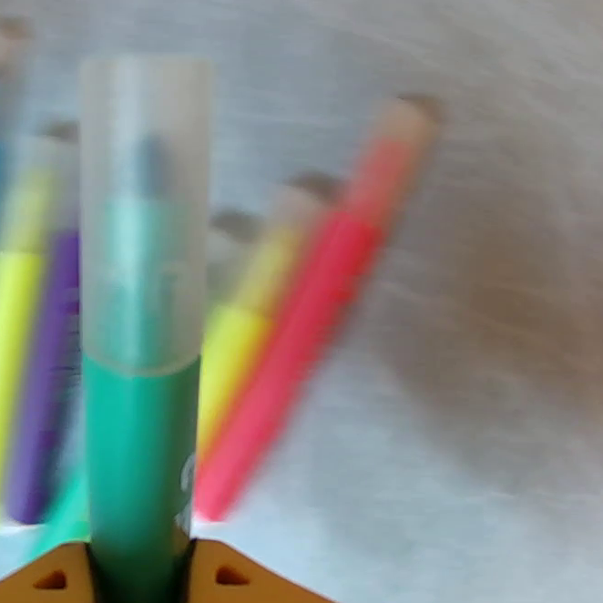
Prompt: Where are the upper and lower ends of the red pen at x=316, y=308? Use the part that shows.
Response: x=417, y=93 and x=195, y=514

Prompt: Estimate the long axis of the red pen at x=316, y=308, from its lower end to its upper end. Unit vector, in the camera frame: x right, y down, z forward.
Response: [0.47, -0.88, 0.10]

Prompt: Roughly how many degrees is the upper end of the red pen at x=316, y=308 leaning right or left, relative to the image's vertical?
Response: 28 degrees right

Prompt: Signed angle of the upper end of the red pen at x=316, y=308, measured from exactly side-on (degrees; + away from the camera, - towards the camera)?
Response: 7

